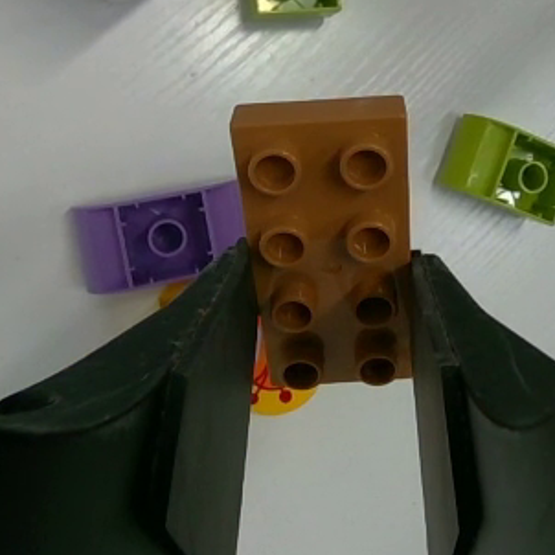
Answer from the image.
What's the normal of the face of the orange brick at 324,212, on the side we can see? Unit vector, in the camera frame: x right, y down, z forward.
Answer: [-0.10, 0.52, -0.85]
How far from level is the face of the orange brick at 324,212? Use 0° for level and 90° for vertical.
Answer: 25 deg
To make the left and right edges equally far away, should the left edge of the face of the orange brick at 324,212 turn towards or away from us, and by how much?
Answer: turn it 3 deg towards us
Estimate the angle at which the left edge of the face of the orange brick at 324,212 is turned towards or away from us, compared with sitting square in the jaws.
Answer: 0 deg
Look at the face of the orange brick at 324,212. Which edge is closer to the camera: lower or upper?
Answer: the upper edge
